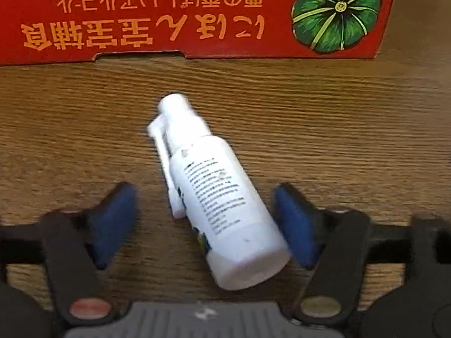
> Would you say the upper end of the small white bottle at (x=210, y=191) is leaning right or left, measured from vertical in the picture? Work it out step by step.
Ends: upper (x=158, y=100); lower (x=264, y=280)
Result: Left
